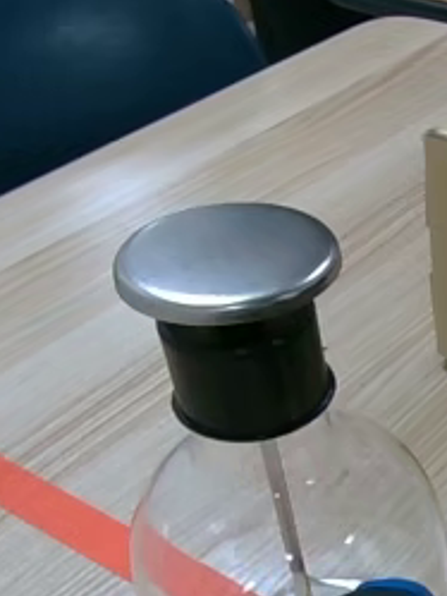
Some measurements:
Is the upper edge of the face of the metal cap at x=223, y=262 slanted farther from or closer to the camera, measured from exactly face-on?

Farther from the camera

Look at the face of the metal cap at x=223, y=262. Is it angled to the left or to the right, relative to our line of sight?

To the left

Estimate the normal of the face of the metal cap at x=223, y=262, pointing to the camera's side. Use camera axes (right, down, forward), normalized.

(-0.14, -0.84, -0.52)

